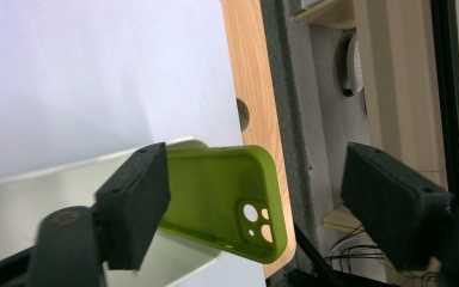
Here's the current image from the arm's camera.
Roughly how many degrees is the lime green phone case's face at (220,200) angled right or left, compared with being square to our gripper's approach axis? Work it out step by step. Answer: Normal (right, down, forward): x=-0.63, y=0.22, z=-0.74
Fingers: x=0.01, y=-0.31, z=0.95
Result: 39° left.
